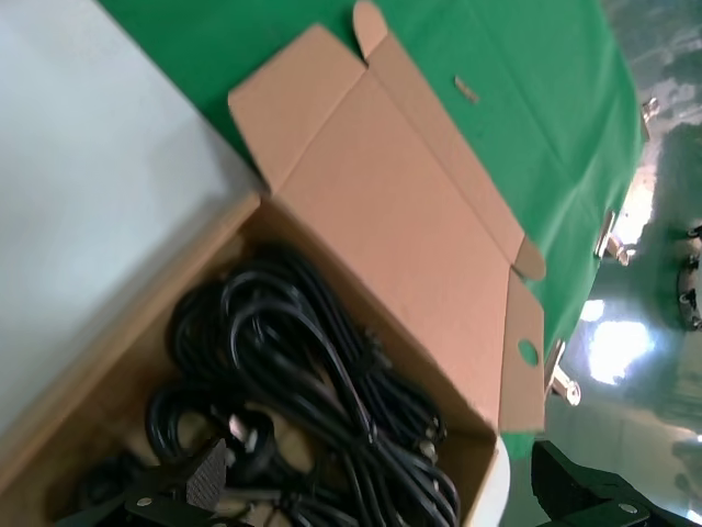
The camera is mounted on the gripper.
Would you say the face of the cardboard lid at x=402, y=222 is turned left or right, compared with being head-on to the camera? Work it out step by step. Normal (right, down, forward): (0.69, -0.31, -0.66)
Result: Right.
